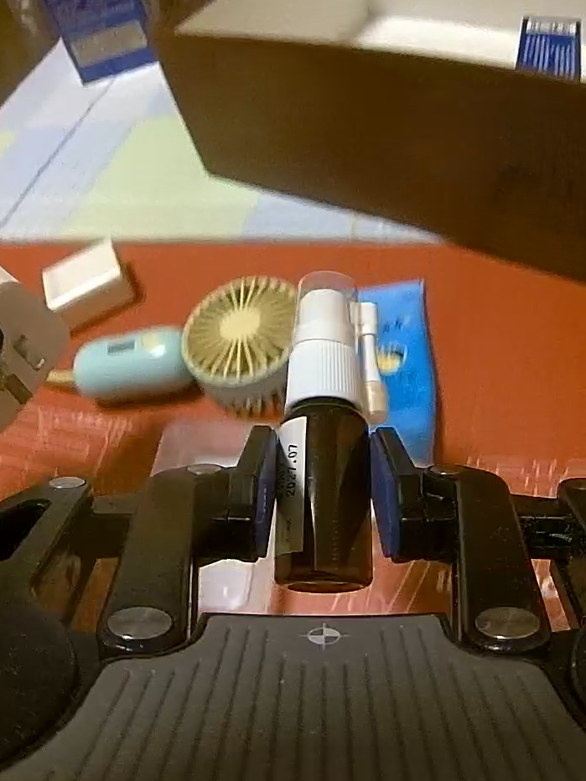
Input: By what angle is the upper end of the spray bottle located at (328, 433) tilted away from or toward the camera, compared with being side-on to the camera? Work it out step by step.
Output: Ends: upper (336, 273); lower (319, 592)
Axis, lower to upper (right, down, forward): (0.08, -0.80, 0.60)
Result: away from the camera by 36°
